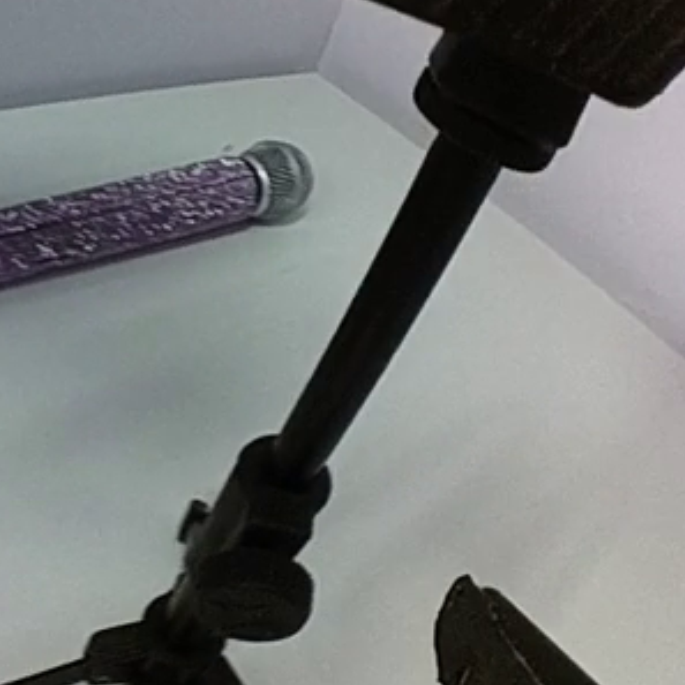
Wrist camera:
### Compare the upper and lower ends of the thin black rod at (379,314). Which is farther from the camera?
Lower

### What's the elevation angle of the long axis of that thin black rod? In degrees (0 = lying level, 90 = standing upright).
88 deg

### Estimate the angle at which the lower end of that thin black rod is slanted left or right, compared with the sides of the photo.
29 deg left

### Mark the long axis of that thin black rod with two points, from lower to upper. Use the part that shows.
(283,478) and (469,147)

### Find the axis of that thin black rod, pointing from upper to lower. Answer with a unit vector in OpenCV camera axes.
[-0.38, 0.69, 0.62]

